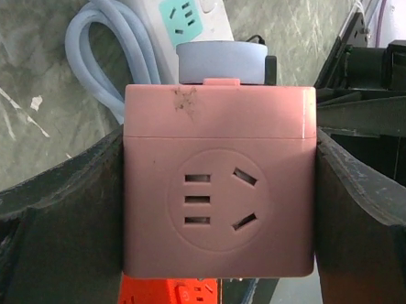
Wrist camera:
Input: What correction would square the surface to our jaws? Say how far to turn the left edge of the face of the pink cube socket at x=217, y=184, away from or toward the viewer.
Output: Turn it 2 degrees away from the viewer.
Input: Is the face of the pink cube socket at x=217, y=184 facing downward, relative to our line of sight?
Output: Yes.
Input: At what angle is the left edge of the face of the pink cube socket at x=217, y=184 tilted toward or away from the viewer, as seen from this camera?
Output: 1 degree away from the viewer.
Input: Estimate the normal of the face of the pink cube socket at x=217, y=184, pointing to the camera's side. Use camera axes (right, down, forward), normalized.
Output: (-0.06, 0.18, -0.98)
